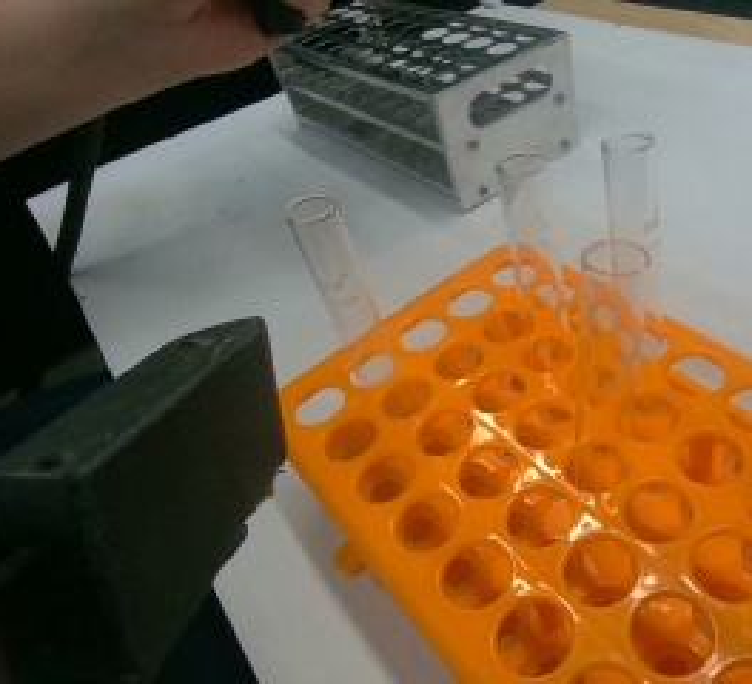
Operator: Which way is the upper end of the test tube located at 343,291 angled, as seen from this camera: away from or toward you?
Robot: toward
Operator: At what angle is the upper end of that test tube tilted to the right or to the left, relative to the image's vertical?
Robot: 22 deg left
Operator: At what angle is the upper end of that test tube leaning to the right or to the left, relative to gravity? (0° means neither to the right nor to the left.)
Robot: 3 deg right
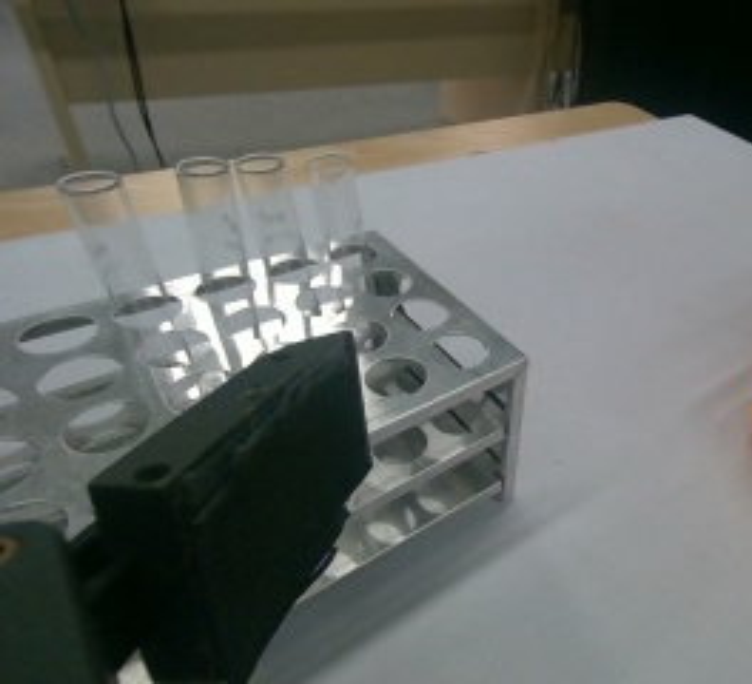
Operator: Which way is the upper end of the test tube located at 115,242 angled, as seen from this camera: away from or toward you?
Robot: toward
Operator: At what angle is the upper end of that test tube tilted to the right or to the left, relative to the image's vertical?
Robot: 23 deg left
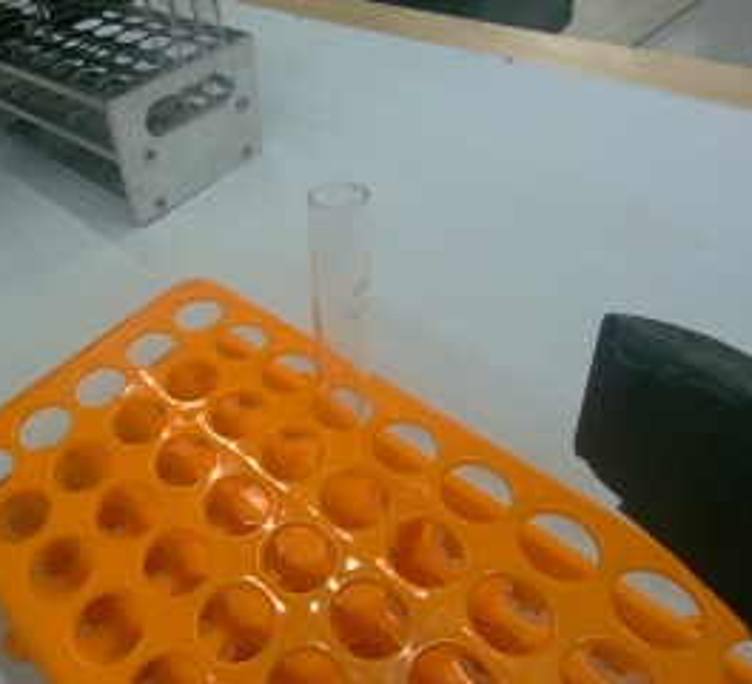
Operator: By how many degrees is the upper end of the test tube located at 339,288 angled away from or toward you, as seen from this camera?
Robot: 37 deg toward
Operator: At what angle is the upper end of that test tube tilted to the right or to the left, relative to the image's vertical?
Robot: 3 deg left
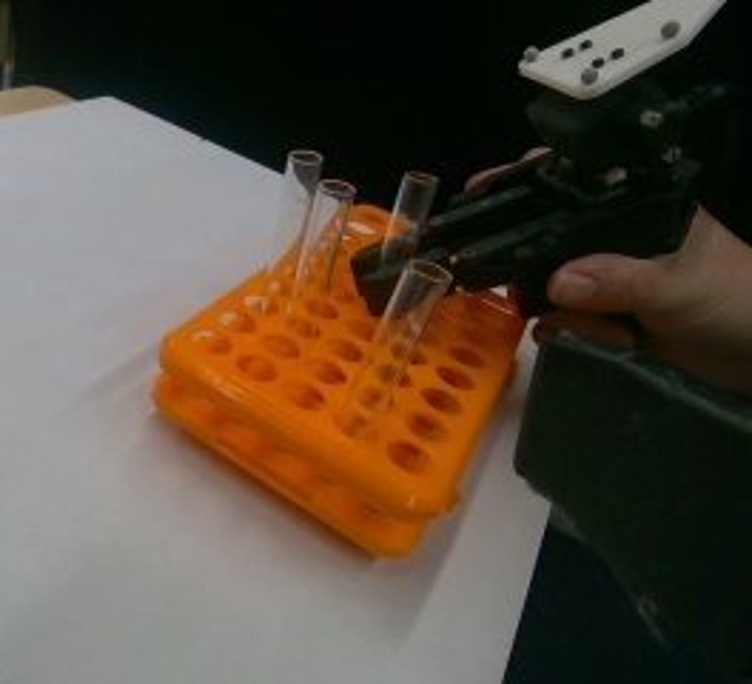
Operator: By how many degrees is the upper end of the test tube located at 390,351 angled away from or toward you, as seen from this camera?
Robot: 29 deg toward
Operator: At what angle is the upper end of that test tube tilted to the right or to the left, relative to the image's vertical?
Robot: 26 deg right
